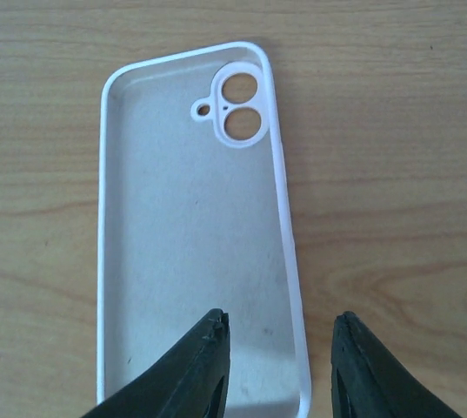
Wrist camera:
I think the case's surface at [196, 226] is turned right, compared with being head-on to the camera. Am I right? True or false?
false
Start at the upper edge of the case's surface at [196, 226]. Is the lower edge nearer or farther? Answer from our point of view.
nearer
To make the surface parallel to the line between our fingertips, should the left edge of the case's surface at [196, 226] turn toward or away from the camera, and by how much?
turn it toward the camera by 7°
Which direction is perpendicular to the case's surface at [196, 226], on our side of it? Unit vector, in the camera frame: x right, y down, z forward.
x=-0.27, y=-0.23, z=-0.94
